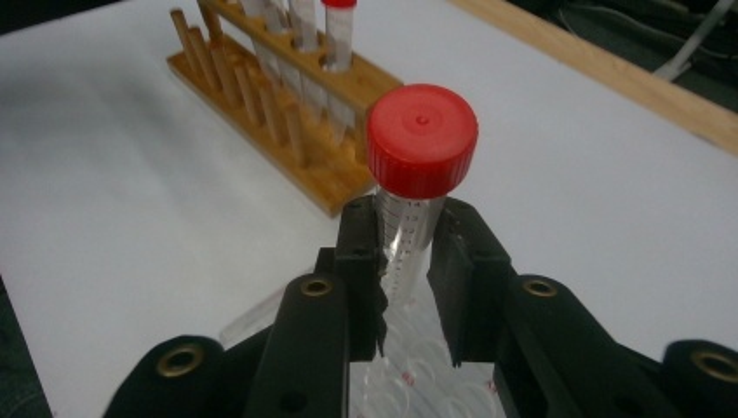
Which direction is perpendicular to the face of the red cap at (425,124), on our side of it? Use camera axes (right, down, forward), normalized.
(-0.01, -0.45, -0.89)
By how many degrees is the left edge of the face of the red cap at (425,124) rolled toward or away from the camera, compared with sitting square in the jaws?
away by 1°
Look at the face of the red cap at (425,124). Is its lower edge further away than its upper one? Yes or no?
no
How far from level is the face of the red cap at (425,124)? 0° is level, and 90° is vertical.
8°
